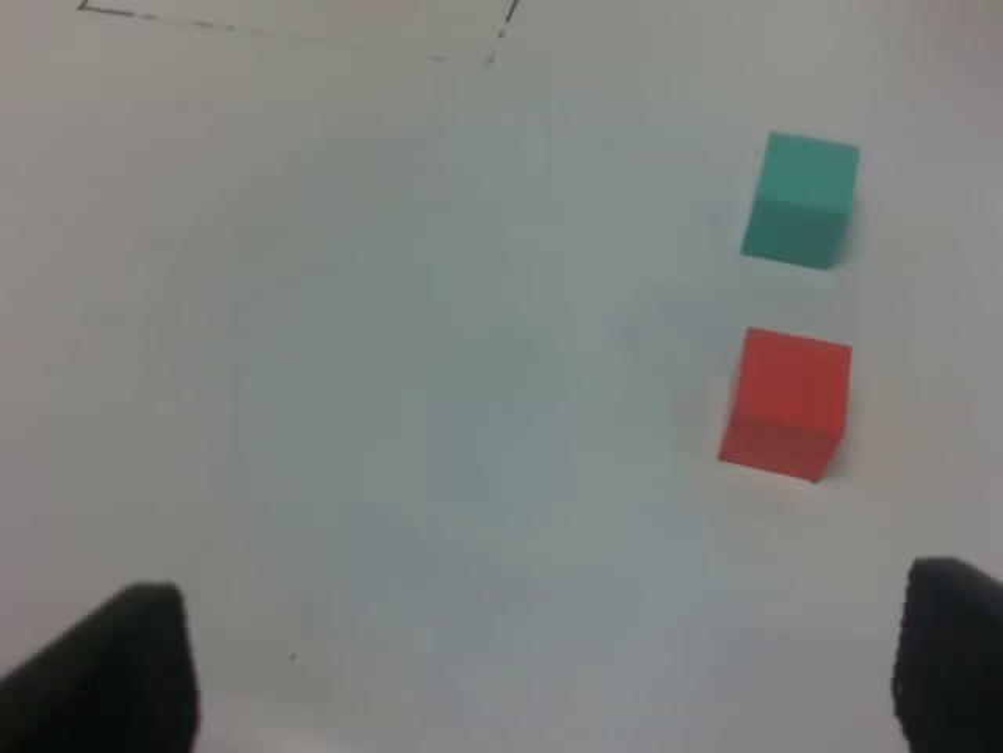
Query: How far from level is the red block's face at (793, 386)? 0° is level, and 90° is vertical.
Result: 4°
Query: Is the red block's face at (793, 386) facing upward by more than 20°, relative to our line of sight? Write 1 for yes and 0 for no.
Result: 1
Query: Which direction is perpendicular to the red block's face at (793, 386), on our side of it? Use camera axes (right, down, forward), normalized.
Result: [-0.07, -0.54, -0.84]
